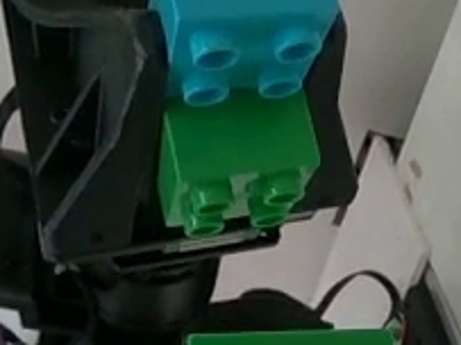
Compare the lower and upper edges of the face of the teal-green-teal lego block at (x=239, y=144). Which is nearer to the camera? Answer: The lower edge
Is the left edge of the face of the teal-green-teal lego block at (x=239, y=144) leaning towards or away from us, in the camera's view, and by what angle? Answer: 6° towards us
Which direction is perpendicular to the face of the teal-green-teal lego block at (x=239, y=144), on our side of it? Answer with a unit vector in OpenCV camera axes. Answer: [0.10, -0.23, -0.97]
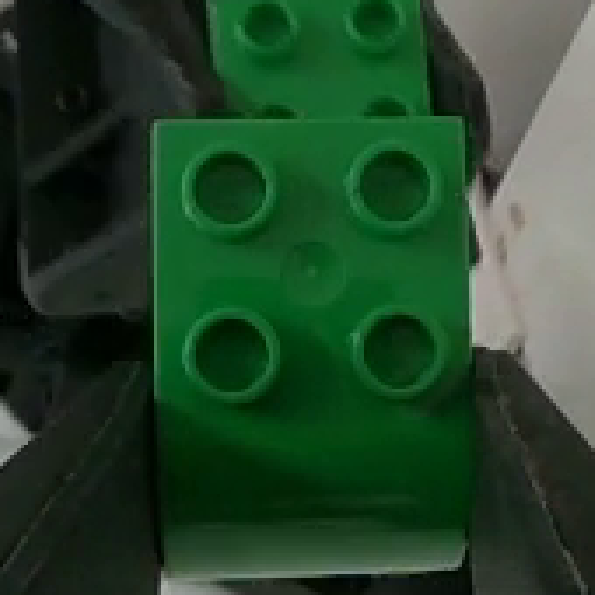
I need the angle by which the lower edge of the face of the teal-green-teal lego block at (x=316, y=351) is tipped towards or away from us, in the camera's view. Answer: 6° towards us
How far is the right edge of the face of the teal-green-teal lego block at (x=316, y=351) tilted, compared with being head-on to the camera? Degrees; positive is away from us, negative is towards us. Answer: -1
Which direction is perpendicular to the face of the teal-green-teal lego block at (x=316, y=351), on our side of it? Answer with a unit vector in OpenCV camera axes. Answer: [-0.03, -0.15, -0.99]
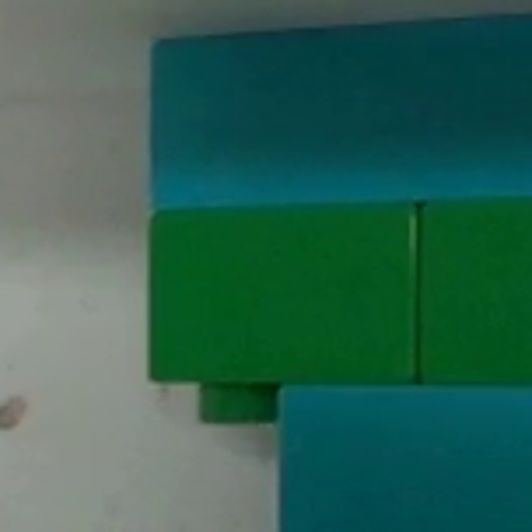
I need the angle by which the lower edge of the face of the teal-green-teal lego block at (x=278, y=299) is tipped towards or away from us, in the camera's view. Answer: 4° towards us
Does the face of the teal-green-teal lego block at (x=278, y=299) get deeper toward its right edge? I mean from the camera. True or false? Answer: False
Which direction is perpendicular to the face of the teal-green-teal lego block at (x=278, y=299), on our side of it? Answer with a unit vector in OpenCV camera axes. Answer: [-0.40, -0.08, -0.91]
